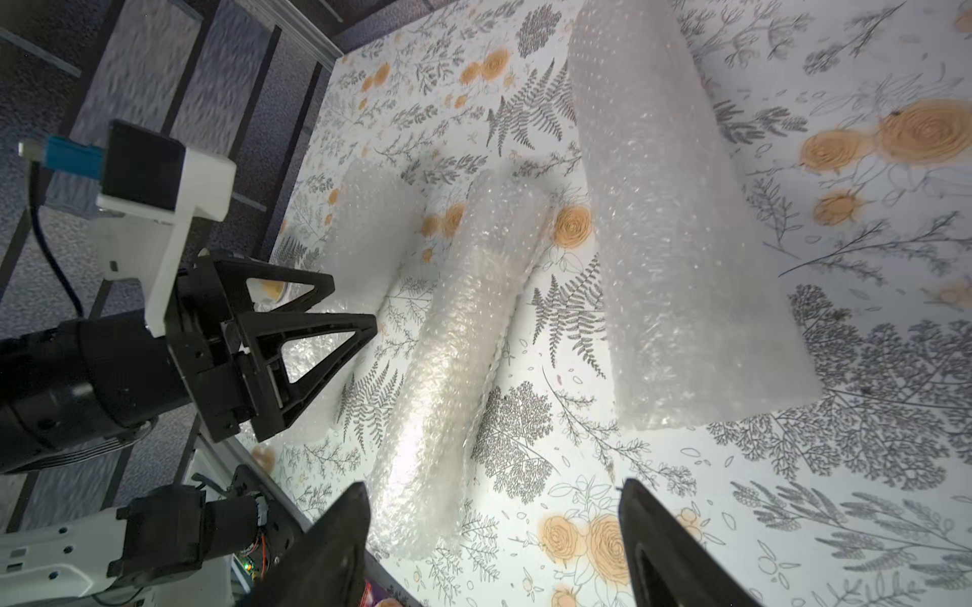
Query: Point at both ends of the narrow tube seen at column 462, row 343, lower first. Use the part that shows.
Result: column 392, row 557 and column 523, row 158
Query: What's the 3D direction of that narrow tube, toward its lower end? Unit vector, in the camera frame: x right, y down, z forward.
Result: (-0.33, 0.94, -0.09)
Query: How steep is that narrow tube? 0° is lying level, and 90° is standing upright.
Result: 1 deg
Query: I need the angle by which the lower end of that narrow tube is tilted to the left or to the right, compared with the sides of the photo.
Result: left by 18 deg
